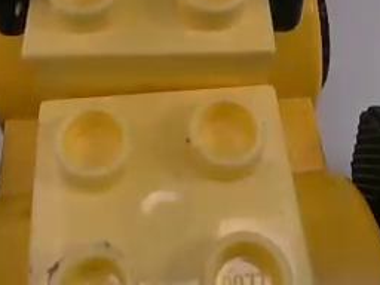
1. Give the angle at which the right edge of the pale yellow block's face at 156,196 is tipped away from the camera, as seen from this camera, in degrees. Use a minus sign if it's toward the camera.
0
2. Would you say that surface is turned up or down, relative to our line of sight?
Up.
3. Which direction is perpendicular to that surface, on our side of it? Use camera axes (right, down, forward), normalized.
(0.04, -0.36, -0.93)
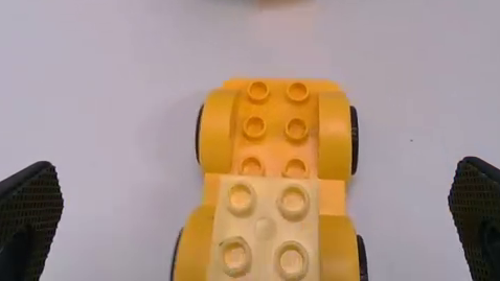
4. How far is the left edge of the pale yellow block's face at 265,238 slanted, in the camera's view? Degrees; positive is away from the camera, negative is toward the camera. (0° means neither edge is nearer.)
4
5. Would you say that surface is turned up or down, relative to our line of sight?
Up.
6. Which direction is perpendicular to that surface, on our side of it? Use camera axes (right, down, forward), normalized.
(-0.10, -0.39, -0.92)
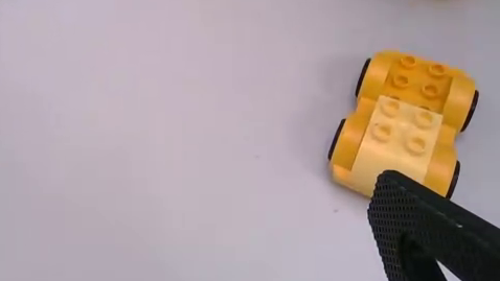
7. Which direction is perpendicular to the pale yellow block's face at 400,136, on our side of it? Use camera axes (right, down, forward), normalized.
(-0.09, -0.41, -0.91)
